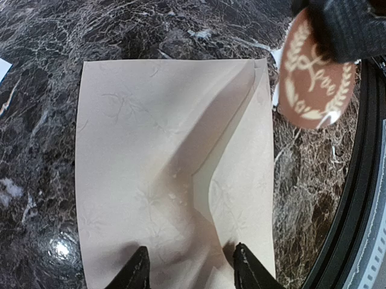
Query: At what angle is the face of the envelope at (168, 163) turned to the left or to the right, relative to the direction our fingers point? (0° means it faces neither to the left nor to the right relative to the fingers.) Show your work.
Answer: Normal (right, down, forward): [0.24, -0.24, -0.94]
Fingers: [-0.02, -0.40, 0.92]
Result: 17 degrees to the right
